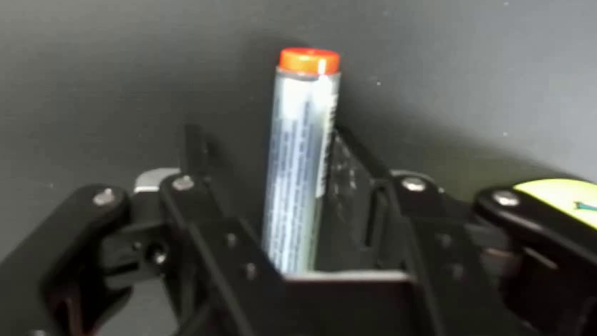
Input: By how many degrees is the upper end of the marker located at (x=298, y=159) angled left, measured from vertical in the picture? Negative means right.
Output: -7
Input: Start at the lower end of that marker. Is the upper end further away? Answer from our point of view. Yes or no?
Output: no
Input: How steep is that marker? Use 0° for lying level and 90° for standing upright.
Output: 2°
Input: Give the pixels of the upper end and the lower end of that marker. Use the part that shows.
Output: (x=312, y=48) and (x=283, y=273)
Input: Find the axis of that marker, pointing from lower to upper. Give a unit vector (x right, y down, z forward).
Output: (0.13, -0.92, -0.37)
